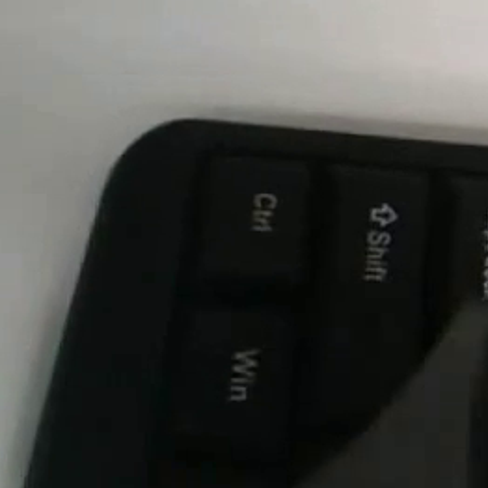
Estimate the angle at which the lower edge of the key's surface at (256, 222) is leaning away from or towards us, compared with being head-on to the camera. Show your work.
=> Normal (right, down, forward): [-0.20, -0.24, -0.95]
Result: towards by 15 deg
